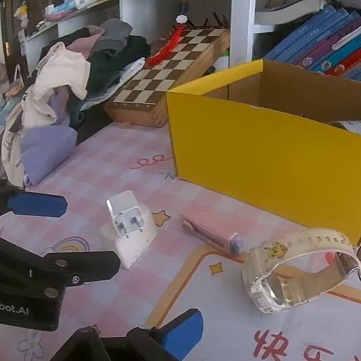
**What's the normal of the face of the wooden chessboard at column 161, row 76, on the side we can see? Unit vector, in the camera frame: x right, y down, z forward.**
[-0.39, -0.49, -0.78]

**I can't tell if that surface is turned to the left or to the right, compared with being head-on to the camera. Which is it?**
Left

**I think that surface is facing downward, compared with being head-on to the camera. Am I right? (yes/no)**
No

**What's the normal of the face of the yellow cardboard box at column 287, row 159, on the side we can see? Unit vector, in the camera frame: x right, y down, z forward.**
[-0.65, 0.53, -0.55]

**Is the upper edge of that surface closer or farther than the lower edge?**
Closer

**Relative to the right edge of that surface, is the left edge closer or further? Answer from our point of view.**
Further

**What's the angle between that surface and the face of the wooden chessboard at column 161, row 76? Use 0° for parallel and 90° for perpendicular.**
65°

